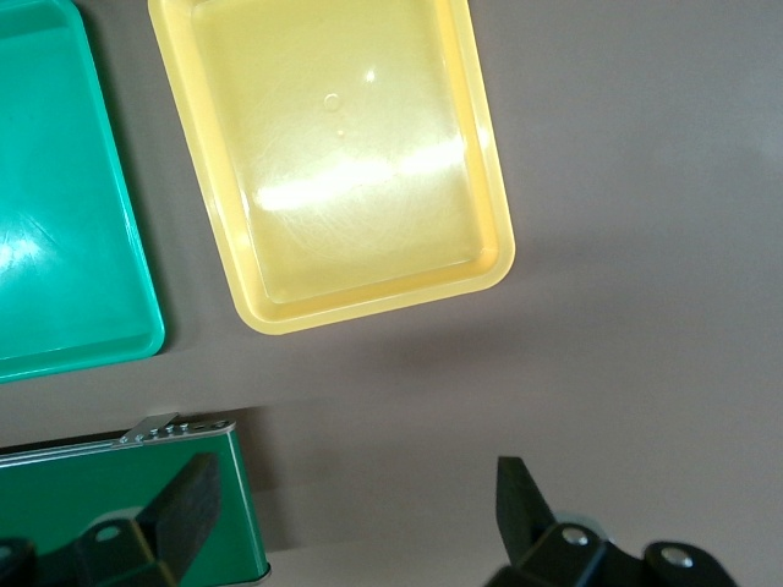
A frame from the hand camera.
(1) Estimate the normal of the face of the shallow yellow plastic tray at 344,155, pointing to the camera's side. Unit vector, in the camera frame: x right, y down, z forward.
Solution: x=-0.04, y=0.17, z=-0.98
